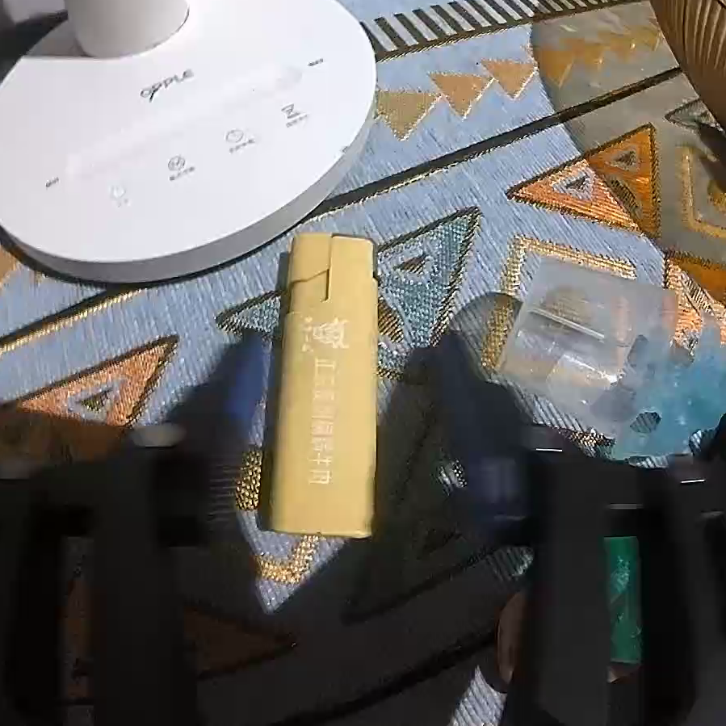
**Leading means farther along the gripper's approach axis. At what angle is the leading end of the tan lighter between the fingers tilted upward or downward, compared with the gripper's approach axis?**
41 degrees up

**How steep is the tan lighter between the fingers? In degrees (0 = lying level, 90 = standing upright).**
1 degree

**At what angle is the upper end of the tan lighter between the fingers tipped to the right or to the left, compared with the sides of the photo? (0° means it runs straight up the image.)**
3 degrees right

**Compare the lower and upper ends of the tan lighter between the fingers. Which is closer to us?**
Lower

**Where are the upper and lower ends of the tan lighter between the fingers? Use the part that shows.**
(x=336, y=234) and (x=320, y=535)

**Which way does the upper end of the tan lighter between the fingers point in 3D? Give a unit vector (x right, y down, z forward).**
[0.02, -0.96, 0.28]

